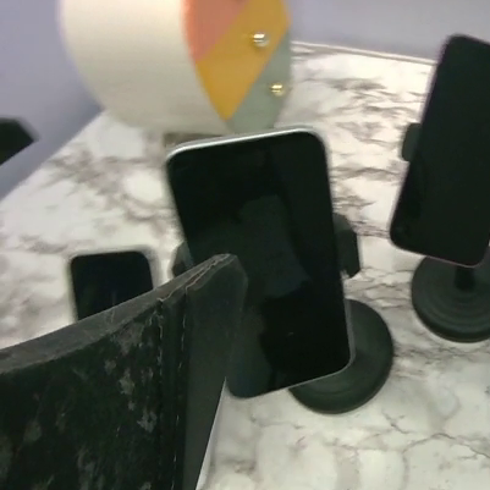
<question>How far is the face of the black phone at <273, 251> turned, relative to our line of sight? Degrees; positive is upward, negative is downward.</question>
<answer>-29</answer>
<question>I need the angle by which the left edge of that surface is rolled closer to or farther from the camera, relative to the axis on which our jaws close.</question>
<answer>19° closer to the camera</answer>
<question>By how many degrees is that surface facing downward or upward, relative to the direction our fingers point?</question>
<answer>24° upward</answer>
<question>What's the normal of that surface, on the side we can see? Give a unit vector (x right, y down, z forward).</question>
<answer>[0.06, 0.48, -0.88]</answer>
